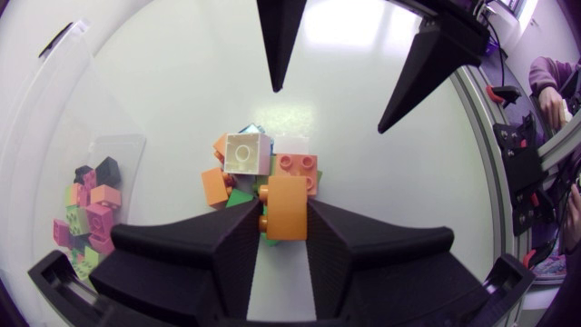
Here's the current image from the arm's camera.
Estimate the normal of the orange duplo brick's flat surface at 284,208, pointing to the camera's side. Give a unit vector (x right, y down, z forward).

[0.04, -0.25, -0.97]

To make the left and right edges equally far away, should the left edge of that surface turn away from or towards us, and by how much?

Turn it 1 deg away from us

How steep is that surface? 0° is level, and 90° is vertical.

7 deg

